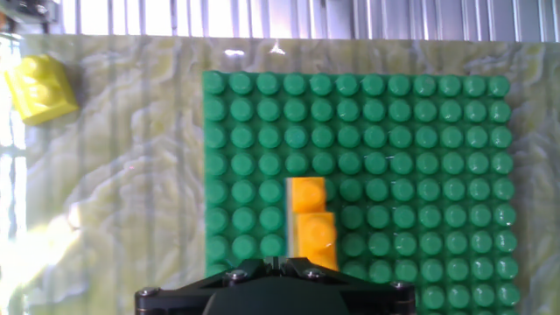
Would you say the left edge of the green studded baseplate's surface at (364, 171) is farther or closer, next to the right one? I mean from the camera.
closer
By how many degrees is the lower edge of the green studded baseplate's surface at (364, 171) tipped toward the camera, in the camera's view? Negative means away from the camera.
0
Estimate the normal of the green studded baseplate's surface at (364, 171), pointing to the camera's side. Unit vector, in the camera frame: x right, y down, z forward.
x=0.10, y=-0.04, z=-0.99
